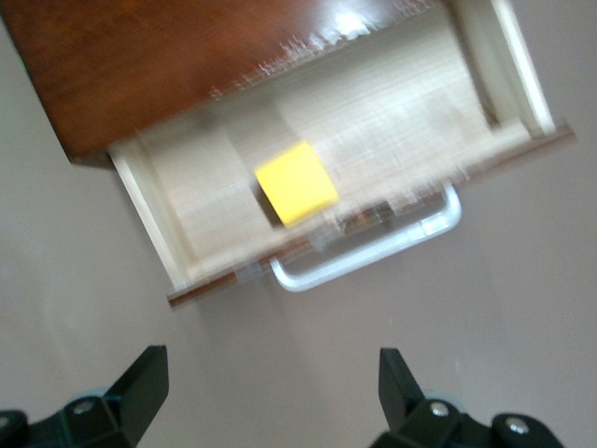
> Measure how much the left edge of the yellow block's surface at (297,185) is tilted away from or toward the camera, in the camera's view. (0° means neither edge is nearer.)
1° away from the camera
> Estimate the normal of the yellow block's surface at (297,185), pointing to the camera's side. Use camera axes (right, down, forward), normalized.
x=-0.01, y=0.08, z=-1.00
